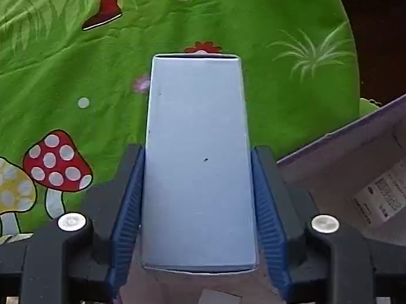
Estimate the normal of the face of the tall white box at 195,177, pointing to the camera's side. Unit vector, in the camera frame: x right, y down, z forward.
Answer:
[0.05, -0.42, -0.91]
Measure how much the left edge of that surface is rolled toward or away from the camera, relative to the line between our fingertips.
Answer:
1 degree toward
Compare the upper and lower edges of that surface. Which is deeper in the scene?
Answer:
upper
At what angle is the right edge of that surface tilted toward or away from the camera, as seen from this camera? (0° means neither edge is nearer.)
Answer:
2 degrees away
